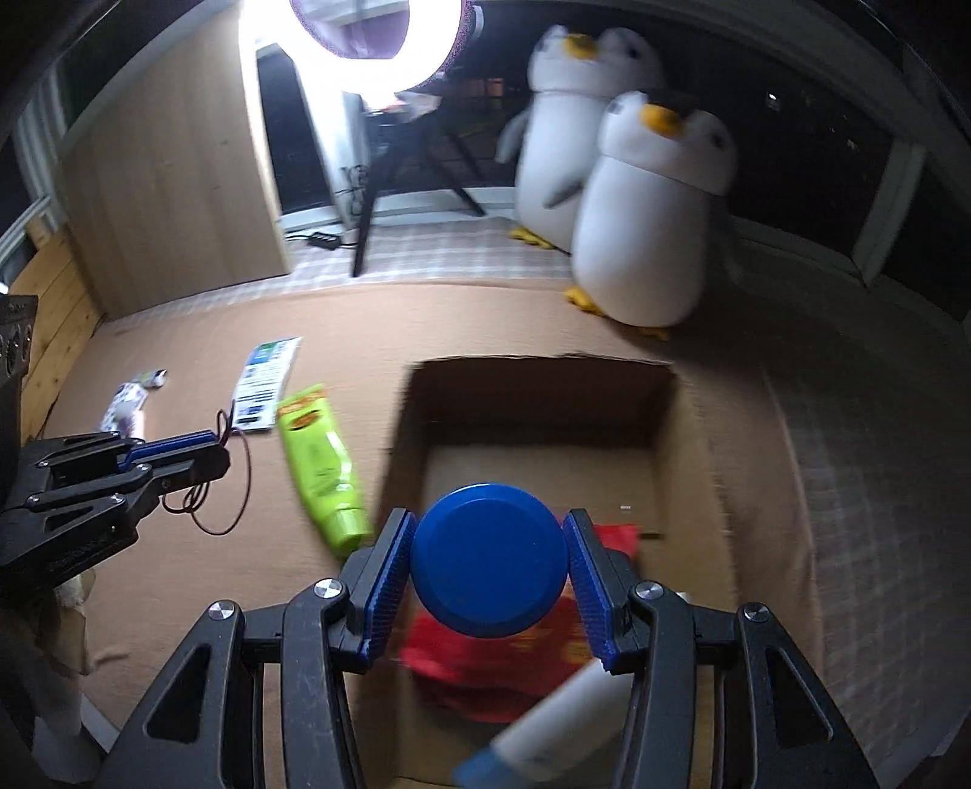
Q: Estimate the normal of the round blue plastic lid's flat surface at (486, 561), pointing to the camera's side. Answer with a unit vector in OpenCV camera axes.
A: (-0.01, -0.39, -0.92)
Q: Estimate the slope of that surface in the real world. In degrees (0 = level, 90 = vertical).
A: 15 degrees
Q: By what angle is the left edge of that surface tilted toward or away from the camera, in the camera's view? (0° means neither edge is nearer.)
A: 0 degrees
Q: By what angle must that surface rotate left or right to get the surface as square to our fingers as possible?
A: turn it 1 degree right
